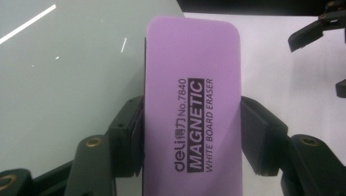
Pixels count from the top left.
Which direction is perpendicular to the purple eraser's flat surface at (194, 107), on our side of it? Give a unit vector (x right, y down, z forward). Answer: (0.11, -0.12, -0.99)
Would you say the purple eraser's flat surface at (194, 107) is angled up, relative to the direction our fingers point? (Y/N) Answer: Y
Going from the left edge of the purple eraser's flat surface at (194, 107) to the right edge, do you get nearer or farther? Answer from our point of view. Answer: Farther
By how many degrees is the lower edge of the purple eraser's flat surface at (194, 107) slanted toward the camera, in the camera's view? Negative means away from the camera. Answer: 4
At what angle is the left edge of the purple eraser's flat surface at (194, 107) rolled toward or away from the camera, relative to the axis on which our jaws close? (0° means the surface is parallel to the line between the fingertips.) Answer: Toward by 6°
